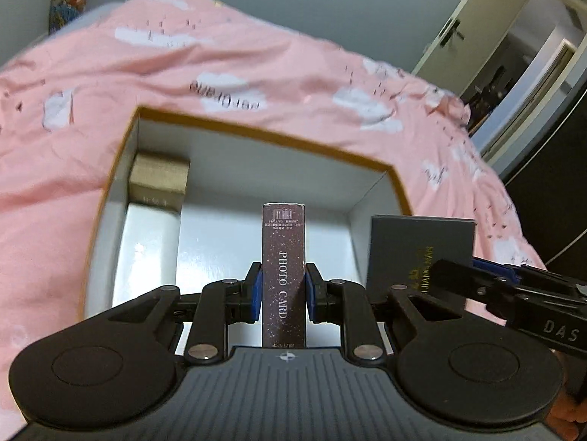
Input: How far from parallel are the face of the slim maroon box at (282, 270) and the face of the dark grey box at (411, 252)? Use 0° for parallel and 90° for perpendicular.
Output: 27 degrees.
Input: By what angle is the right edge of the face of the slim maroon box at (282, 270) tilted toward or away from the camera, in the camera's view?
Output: Away by 1 degree.
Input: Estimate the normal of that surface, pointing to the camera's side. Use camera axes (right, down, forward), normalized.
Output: x=0.05, y=-0.28, z=-0.96
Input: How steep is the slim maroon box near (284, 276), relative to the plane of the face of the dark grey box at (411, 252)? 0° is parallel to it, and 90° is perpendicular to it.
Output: 17 degrees.
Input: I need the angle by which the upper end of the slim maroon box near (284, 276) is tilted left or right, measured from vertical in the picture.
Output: Right by 1 degree.
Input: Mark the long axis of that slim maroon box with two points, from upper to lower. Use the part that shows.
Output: (286, 202) and (282, 348)
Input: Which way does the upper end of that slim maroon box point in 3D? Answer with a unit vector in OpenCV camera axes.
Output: x=0.02, y=-0.96, z=0.29
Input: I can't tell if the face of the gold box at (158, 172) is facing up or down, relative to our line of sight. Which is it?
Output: Up.
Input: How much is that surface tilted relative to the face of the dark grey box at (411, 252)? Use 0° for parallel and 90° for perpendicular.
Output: 54 degrees.
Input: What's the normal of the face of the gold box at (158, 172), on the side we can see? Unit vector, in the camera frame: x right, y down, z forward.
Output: x=0.45, y=-0.47, z=-0.76
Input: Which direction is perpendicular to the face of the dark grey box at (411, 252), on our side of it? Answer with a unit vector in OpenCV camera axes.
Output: x=-0.31, y=0.01, z=-0.95
